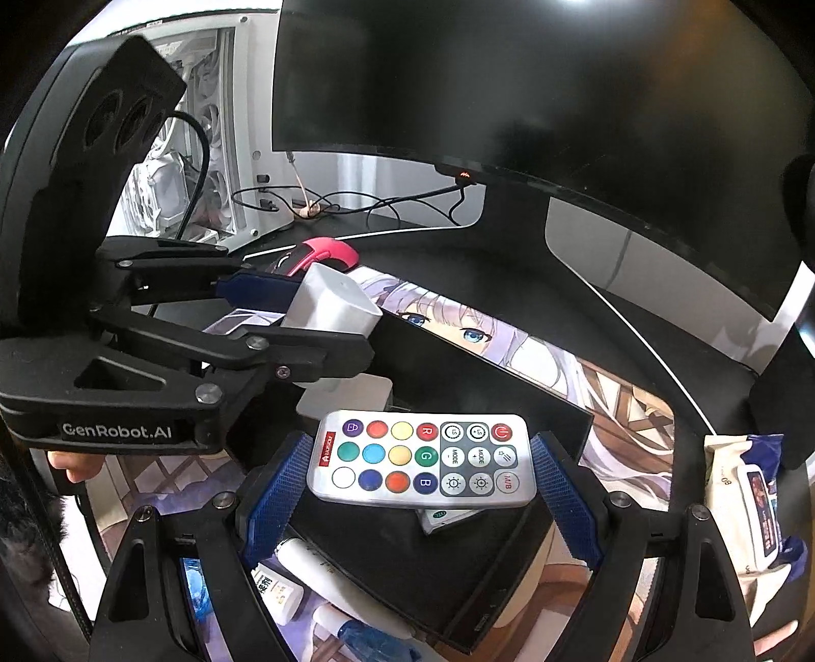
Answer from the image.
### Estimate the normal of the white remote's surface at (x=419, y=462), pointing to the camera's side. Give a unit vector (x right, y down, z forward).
x=-0.03, y=-0.76, z=-0.65

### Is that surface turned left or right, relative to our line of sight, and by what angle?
0 degrees

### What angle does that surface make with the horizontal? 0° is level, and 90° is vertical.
3 degrees

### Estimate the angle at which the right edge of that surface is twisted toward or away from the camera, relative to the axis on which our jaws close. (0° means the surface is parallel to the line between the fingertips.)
0 degrees

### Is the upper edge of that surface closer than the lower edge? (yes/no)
No

